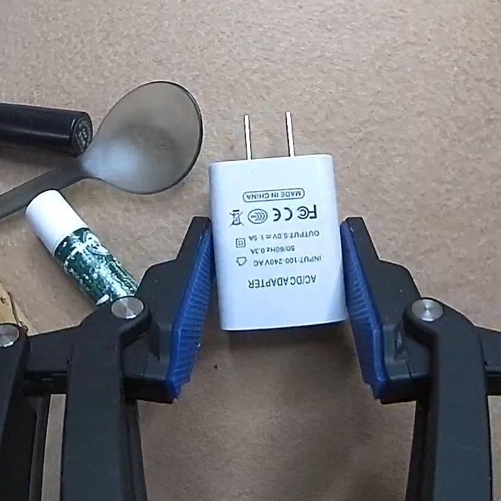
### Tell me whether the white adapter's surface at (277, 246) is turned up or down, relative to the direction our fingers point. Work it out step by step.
Normal (right, down, forward): x=-0.07, y=0.00, z=-1.00
Fingers: x=0.05, y=-0.54, z=0.84
Result: up

